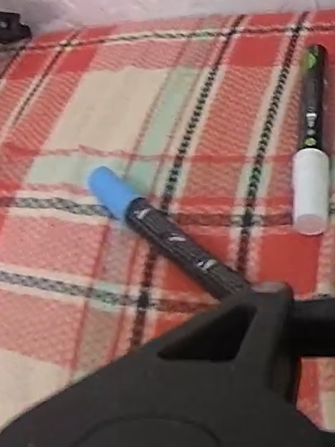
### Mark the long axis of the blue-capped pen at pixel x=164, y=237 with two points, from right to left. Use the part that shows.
x=242, y=297 and x=91, y=171

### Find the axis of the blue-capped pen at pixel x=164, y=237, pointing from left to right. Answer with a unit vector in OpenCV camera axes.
[0.60, 0.44, -0.67]

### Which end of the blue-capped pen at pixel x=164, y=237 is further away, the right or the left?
Left.

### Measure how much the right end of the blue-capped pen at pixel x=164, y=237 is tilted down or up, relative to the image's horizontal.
Down by 40 deg.

